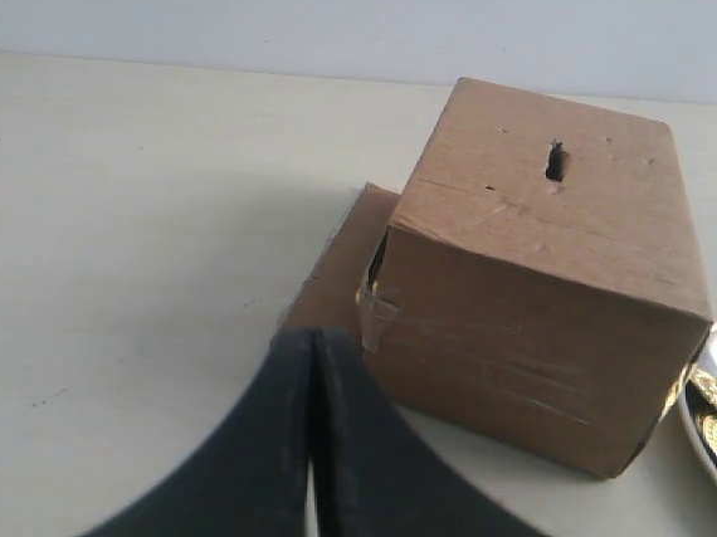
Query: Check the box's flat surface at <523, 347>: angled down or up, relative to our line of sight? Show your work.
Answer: Normal (right, down, forward): [-0.28, 0.54, -0.79]
Result: down
